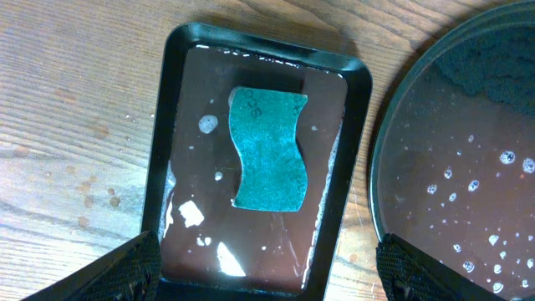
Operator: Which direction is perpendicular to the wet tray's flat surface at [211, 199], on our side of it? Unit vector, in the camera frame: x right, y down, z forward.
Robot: (0.09, 0.13, -0.99)
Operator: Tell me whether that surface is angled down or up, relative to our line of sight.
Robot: down
